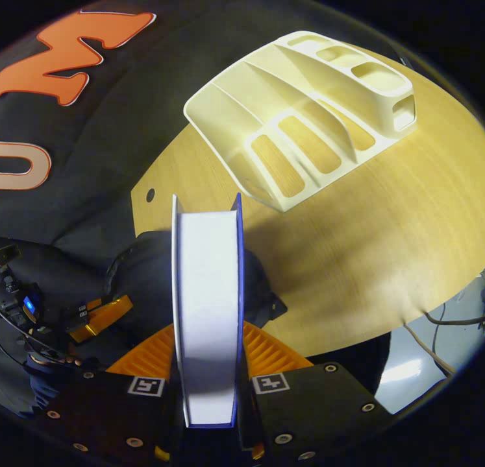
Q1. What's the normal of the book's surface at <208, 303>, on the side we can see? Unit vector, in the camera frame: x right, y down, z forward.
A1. x=0.17, y=-0.17, z=-0.97

